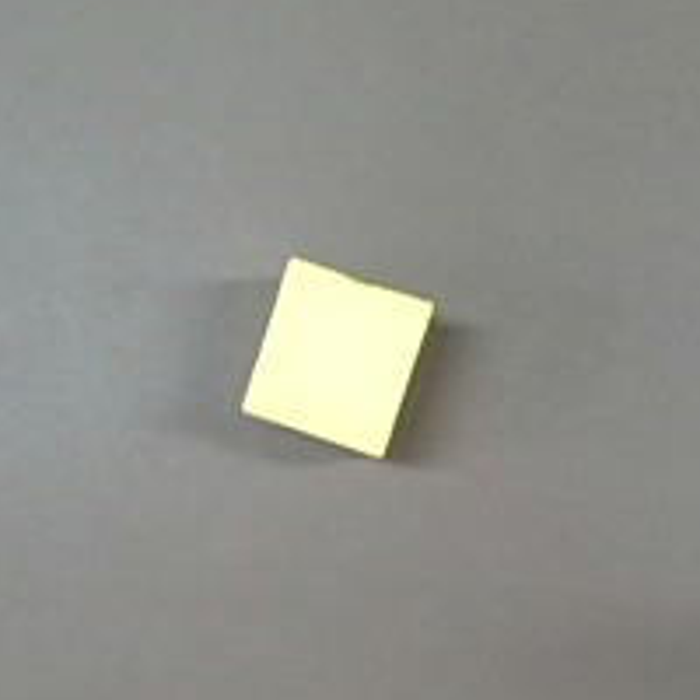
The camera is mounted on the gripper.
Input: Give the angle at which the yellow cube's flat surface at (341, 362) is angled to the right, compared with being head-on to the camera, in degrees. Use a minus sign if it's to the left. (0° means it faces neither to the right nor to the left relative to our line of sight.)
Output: 0
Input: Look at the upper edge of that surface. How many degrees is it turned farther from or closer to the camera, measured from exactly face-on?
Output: farther by 4 degrees
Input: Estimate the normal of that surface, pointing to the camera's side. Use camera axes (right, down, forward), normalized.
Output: [0.01, -0.08, -1.00]
